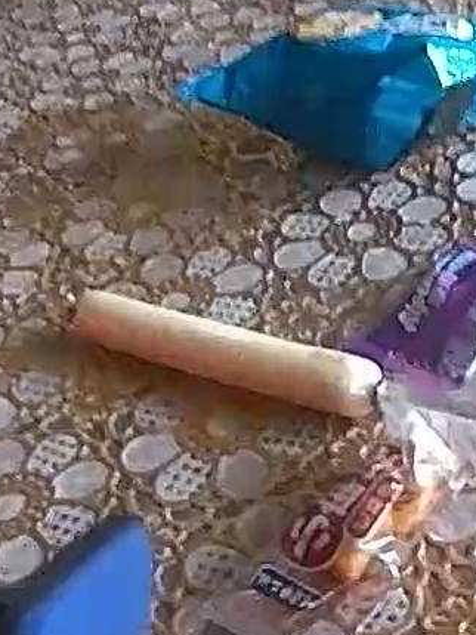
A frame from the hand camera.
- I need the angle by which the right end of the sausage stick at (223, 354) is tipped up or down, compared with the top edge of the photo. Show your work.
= Ends: right (376, 397); left (71, 310)
Result: down by 16°
